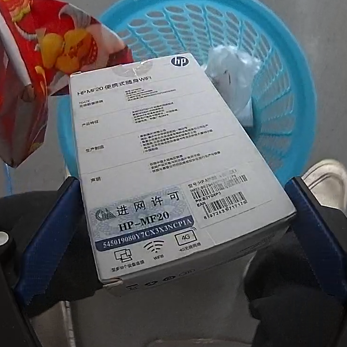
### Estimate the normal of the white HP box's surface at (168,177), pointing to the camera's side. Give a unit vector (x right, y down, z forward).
(-0.01, -0.52, -0.85)

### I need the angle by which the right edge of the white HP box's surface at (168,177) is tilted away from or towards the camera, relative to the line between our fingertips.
1° away

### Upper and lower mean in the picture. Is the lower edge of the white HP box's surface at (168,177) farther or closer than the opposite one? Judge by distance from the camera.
closer

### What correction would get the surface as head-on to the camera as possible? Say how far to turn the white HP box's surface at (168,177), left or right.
turn it 1° right

